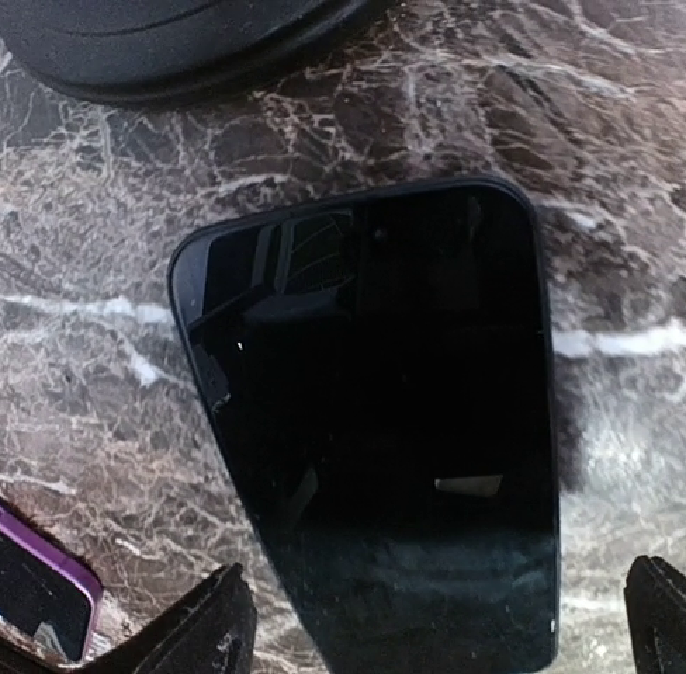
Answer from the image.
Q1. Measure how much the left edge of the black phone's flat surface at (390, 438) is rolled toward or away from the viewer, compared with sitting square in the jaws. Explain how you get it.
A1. Normal (right, down, forward): [-0.12, 0.32, -0.94]
Line between the fingertips: [0.98, -0.02, -0.20]
Result: toward the viewer by 3 degrees

